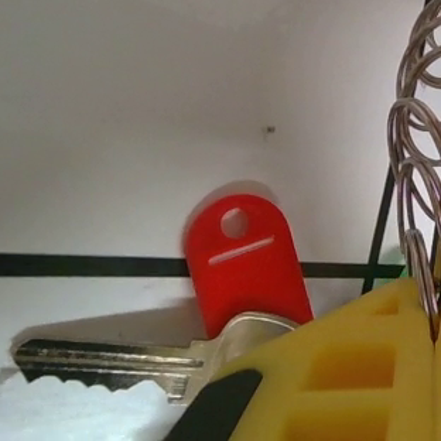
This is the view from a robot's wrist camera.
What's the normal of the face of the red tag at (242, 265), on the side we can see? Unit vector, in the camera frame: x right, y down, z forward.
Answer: x=0.40, y=0.13, z=-0.91
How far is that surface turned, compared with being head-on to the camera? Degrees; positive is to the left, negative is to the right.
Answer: -27
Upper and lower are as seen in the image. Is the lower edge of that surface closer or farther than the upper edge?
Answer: farther
